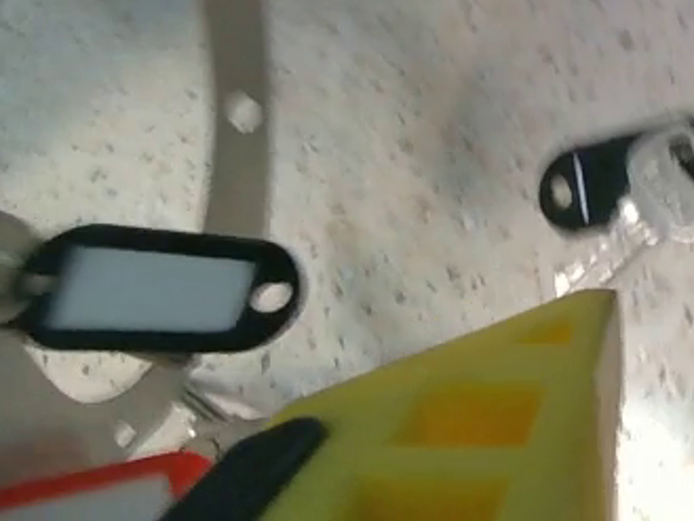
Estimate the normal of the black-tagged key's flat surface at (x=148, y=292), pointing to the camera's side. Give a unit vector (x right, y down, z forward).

[0.16, 0.17, -0.97]

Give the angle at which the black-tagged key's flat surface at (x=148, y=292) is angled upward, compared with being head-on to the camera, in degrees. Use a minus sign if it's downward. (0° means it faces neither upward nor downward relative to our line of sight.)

-11

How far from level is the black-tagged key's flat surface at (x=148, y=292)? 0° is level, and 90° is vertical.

53°

